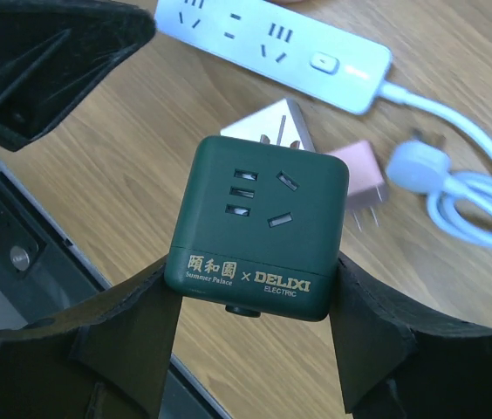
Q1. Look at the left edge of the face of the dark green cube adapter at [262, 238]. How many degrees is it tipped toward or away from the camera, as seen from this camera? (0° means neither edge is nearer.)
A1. 0°

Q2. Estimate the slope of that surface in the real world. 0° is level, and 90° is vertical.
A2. 30°

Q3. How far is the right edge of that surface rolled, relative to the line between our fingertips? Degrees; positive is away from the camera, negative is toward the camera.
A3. 1

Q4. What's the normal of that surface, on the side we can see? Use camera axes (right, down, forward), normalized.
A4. [-0.05, -0.17, -0.98]

